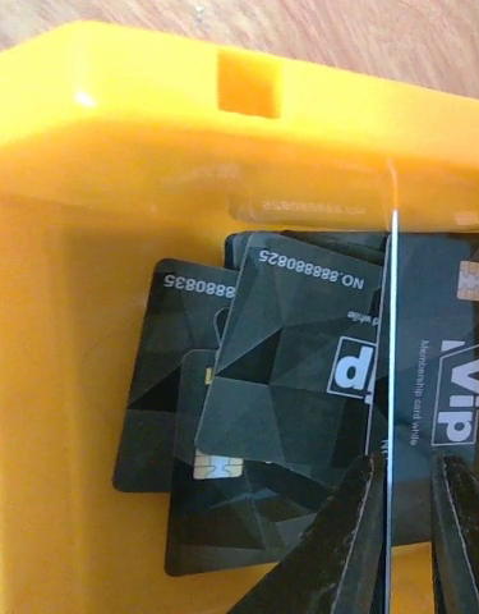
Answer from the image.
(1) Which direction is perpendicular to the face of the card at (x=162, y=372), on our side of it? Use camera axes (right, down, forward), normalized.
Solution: x=0.12, y=0.06, z=-0.99
